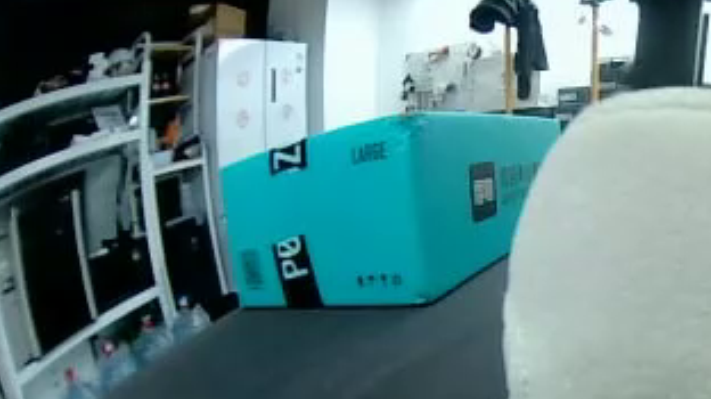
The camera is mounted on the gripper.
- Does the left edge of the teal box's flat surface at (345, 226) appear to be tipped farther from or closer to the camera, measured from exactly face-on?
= Farther from the camera.
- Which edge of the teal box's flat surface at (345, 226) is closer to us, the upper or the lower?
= The upper edge.
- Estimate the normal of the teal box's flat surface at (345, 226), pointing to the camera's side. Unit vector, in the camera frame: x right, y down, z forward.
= (-0.63, 0.16, -0.76)
